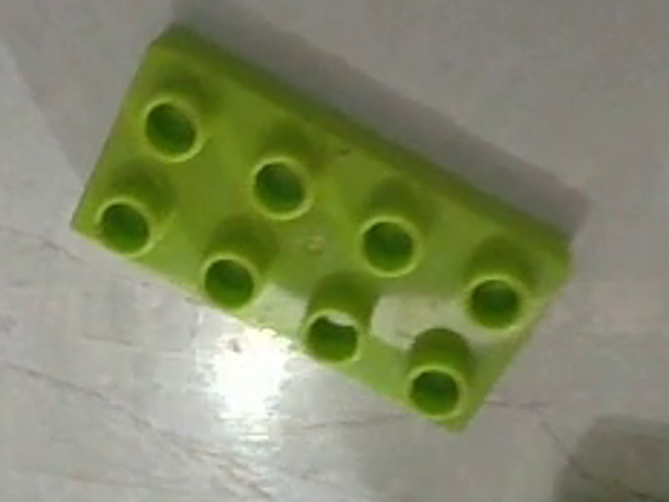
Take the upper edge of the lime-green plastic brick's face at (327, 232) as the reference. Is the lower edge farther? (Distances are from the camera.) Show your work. Normal (right, down, forward): x=-0.13, y=0.36, z=-0.92
Result: Yes
